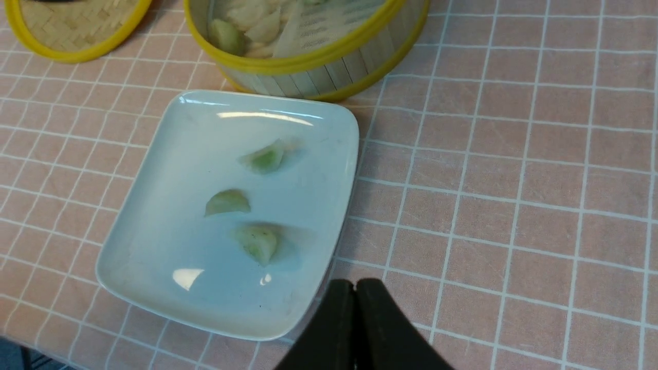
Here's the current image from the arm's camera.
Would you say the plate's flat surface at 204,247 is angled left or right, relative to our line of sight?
Left
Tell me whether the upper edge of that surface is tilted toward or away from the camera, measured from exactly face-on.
Away
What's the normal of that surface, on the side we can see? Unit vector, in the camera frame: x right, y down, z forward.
[-0.32, -0.39, -0.87]
